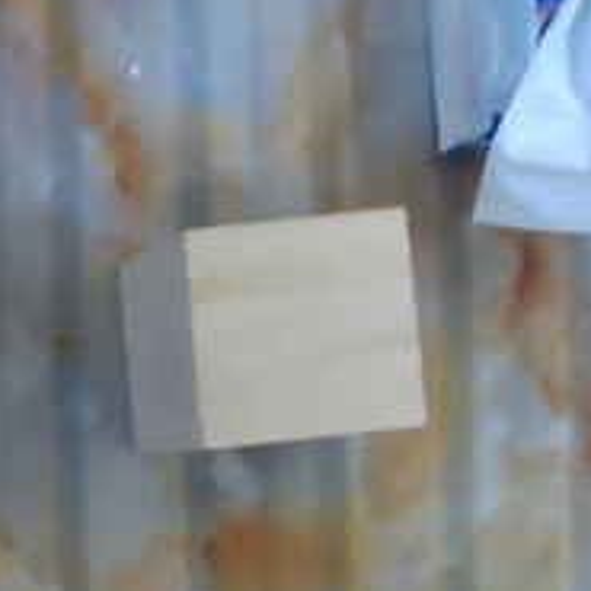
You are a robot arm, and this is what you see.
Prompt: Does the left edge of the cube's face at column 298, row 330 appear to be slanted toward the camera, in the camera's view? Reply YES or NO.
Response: YES

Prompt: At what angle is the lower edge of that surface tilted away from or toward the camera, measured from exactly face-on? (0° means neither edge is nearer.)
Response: 6° toward the camera.

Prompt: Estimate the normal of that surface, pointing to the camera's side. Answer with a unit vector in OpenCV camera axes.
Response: (0.40, -0.12, -0.91)

